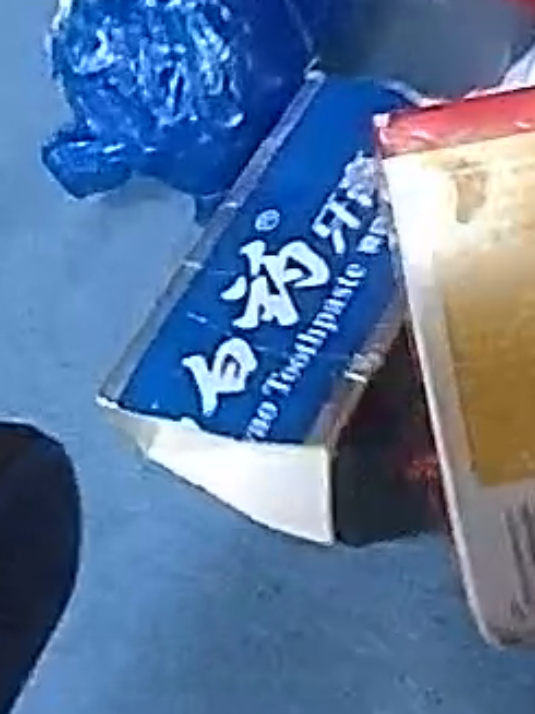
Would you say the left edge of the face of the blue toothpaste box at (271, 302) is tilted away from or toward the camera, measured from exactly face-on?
away from the camera
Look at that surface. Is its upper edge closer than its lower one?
no
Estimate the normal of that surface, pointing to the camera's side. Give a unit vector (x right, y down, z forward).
(-0.41, -0.51, -0.76)
